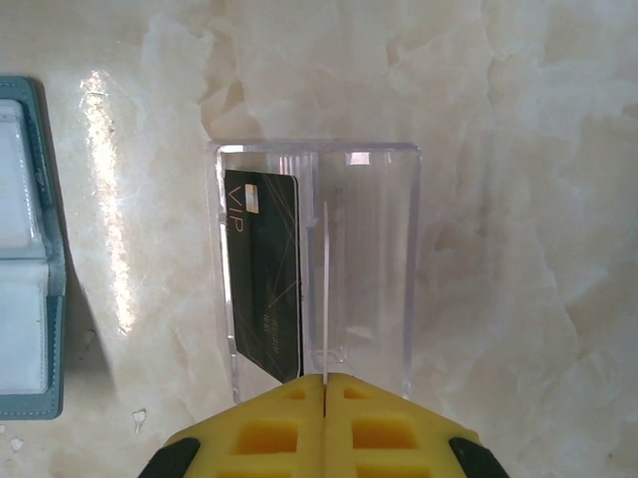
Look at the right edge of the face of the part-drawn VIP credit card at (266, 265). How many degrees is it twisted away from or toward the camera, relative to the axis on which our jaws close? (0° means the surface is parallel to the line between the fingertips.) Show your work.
Normal (right, down, forward): x=-0.77, y=0.15, z=-0.63
Line between the fingertips: x=1.00, y=0.00, z=-0.01
Result: Toward by 50°
